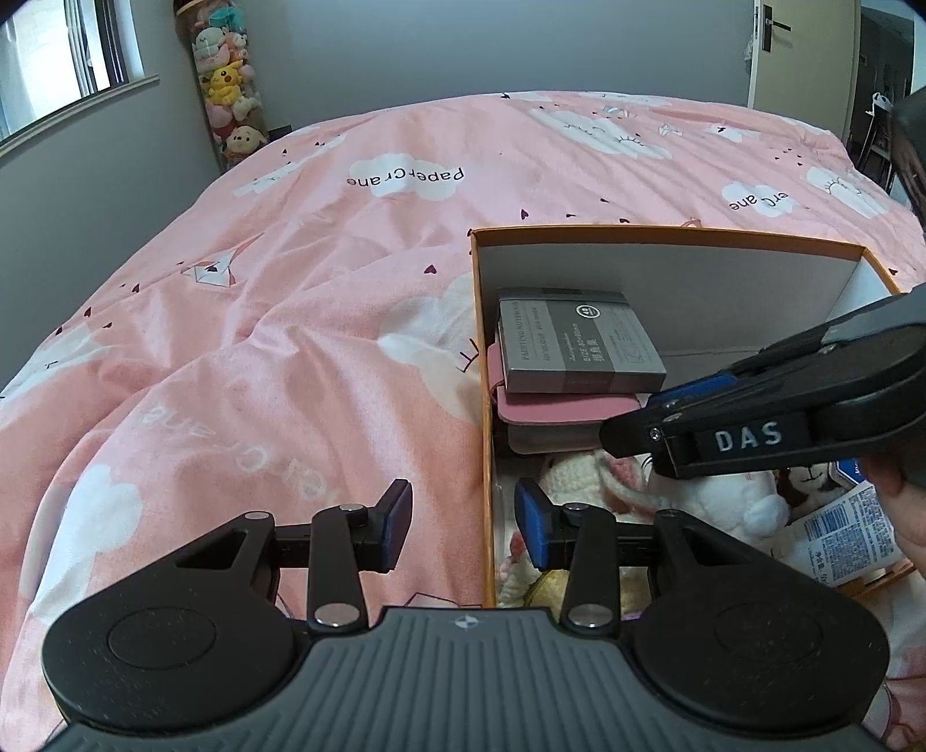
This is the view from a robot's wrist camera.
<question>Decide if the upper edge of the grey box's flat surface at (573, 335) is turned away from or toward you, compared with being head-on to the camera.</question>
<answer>Away</answer>
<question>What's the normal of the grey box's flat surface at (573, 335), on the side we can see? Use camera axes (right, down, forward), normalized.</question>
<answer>(0.00, -0.76, -0.65)</answer>
